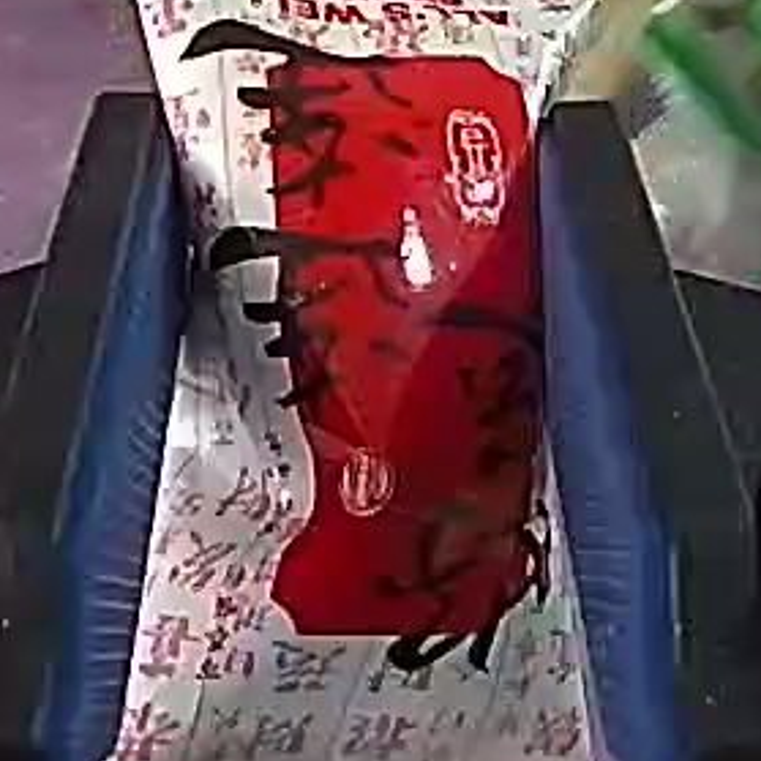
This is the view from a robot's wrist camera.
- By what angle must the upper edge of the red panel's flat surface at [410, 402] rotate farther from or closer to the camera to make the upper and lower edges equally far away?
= turn it farther from the camera by 7 deg
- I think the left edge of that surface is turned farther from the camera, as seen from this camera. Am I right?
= no
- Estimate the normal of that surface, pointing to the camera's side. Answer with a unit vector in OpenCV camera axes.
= [0.16, 0.10, -0.98]
